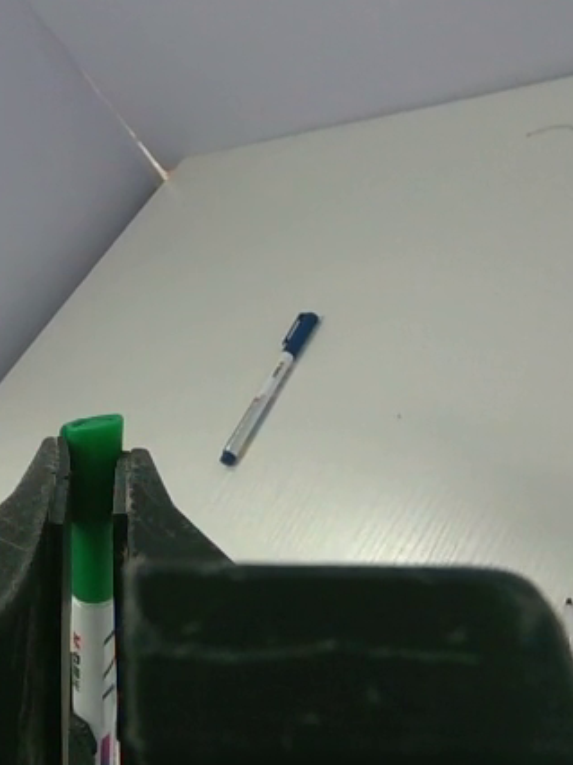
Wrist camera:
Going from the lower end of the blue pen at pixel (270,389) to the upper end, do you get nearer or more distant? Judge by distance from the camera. more distant
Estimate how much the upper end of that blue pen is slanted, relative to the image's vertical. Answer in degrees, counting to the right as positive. 30
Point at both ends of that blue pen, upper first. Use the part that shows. (314,312) and (226,465)
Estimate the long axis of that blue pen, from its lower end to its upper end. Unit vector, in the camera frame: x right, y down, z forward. x=0.44, y=-0.79, z=0.43
